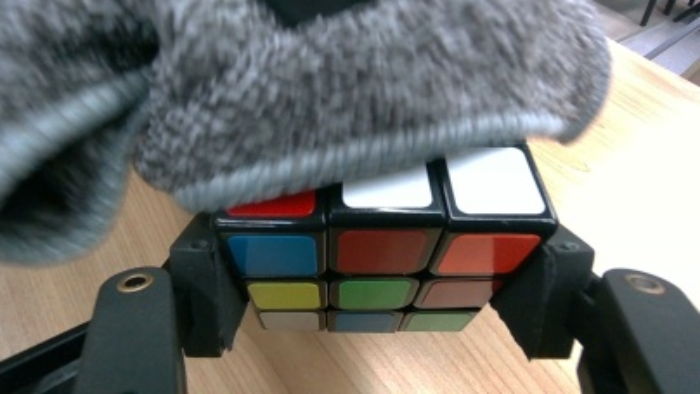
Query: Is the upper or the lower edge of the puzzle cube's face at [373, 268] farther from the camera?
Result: the lower edge
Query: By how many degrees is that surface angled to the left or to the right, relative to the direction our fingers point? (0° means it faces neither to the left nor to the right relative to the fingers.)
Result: to the right by 1°
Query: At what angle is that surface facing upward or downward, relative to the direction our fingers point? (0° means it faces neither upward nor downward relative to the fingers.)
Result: downward by 30°
